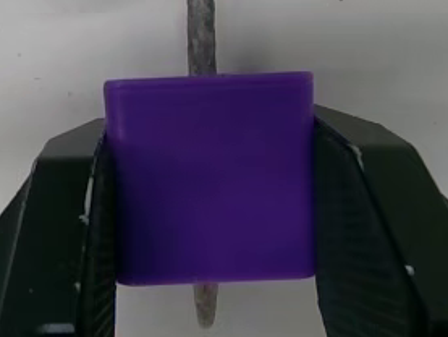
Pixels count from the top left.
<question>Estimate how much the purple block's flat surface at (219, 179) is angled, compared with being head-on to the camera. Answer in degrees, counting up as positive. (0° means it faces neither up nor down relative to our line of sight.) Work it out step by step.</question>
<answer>Normal (right, down, forward): [0.14, 0.17, -0.98]
Result: -11</answer>
